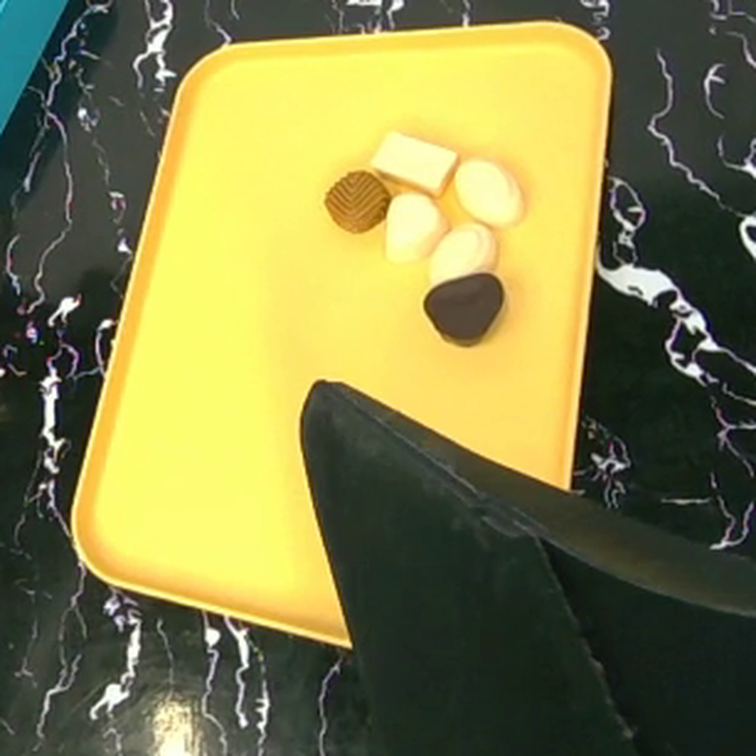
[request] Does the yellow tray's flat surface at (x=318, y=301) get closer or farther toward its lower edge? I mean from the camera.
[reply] Closer.
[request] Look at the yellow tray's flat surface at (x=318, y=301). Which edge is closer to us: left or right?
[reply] Right.
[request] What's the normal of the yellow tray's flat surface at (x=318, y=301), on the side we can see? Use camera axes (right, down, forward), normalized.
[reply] x=-0.21, y=-0.29, z=-0.93
